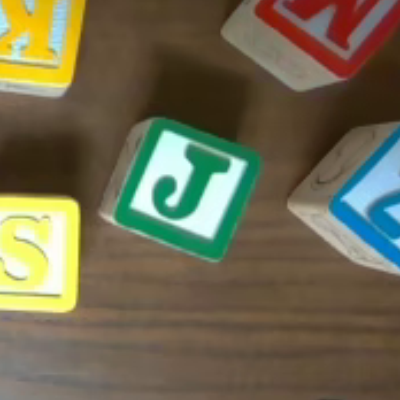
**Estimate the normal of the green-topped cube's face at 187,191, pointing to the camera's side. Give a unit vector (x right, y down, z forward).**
(0.23, 0.02, -0.97)

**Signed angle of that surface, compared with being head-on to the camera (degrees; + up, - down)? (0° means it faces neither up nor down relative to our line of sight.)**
-1

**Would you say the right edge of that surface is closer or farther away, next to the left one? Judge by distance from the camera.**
Farther away

